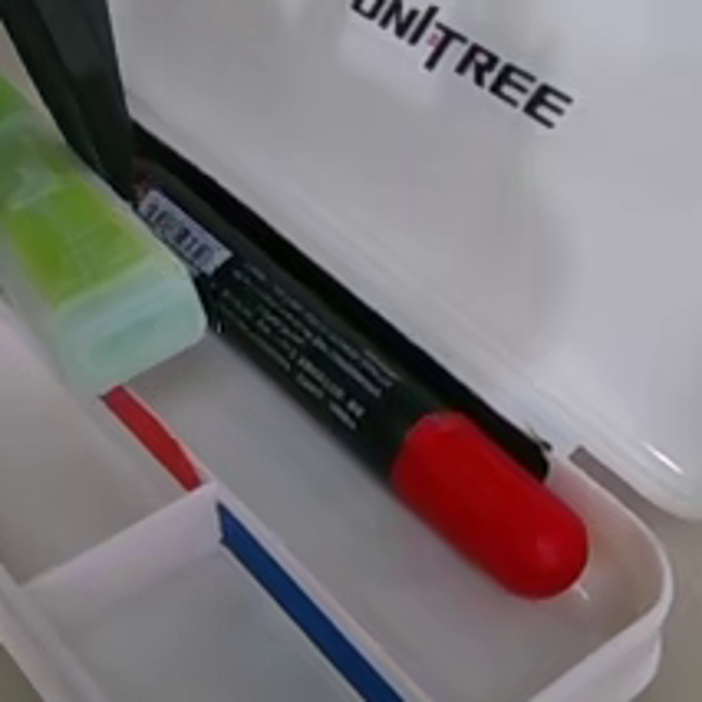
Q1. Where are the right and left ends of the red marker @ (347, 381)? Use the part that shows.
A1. (572, 585) and (126, 182)

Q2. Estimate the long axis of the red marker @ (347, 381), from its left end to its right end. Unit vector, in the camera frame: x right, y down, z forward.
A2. (0.63, 0.56, -0.54)

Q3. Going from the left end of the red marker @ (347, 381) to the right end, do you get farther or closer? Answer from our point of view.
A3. Closer

